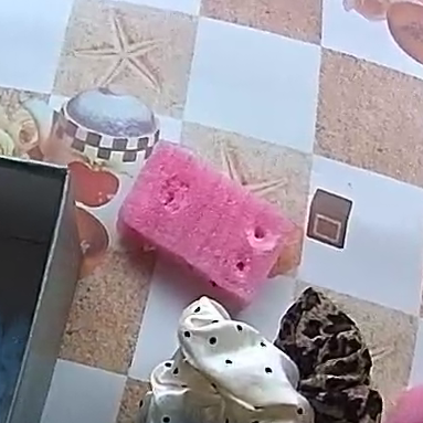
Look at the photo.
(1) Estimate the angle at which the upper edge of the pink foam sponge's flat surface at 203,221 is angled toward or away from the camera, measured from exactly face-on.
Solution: 16° away
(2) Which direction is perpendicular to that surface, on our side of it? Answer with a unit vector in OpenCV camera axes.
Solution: (0.13, -0.29, -0.95)
